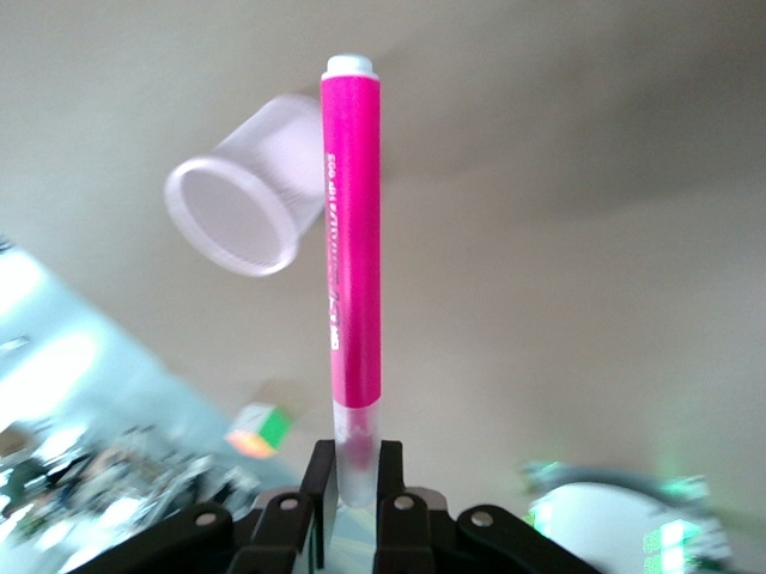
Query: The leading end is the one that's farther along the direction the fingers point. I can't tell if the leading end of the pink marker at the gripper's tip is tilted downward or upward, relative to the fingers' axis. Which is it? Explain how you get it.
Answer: Ends: lower (360, 506); upper (347, 55)
Axis, upper to lower (right, down, forward): x=0.00, y=0.93, z=0.37
Fingers: x=0.01, y=-0.08, z=1.00
Result: Down.
